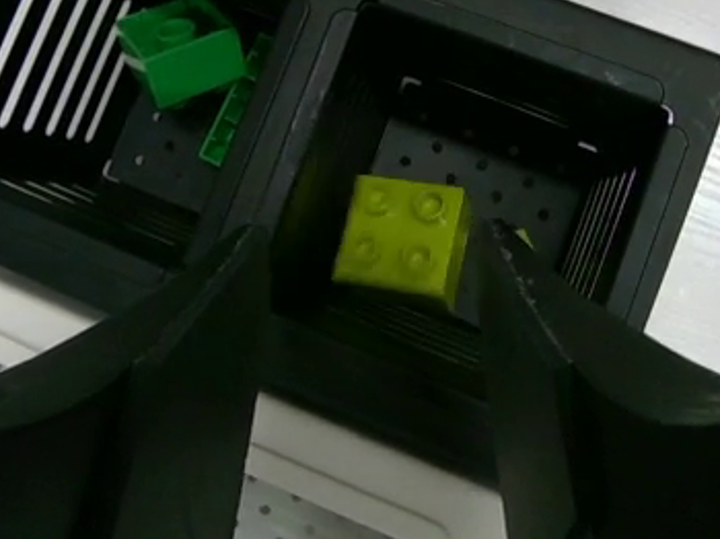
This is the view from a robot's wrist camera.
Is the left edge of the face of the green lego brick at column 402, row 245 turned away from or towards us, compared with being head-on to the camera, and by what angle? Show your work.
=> Normal (right, down, forward): x=-0.17, y=-0.05, z=-0.98
Result: away from us by 7°
